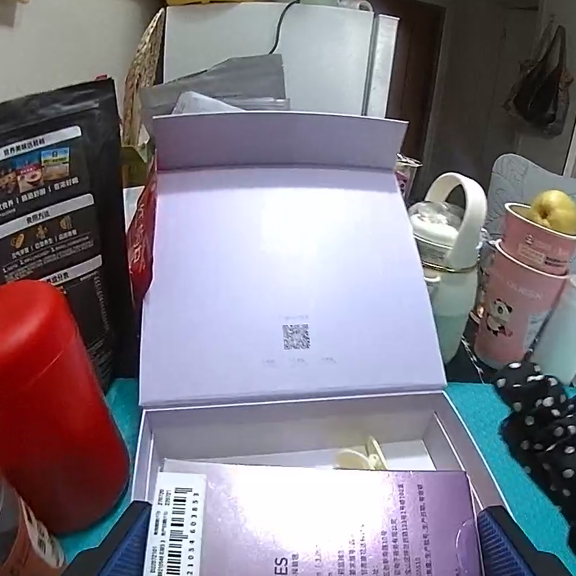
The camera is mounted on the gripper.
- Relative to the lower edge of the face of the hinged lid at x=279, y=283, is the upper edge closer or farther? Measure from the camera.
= Farther.
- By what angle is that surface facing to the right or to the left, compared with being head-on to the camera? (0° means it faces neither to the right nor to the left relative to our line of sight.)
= Right by 6°.
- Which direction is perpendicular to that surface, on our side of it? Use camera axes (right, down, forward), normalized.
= [0.10, -0.50, -0.86]
